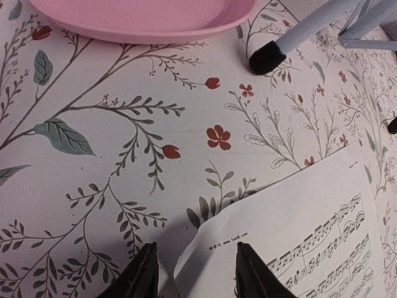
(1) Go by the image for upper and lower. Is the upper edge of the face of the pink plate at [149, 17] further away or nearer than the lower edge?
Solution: Further away
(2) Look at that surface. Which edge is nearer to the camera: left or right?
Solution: Left
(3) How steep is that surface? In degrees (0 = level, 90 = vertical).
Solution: 2°
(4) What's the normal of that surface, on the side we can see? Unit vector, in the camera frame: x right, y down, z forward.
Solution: (0.33, -0.25, -0.91)
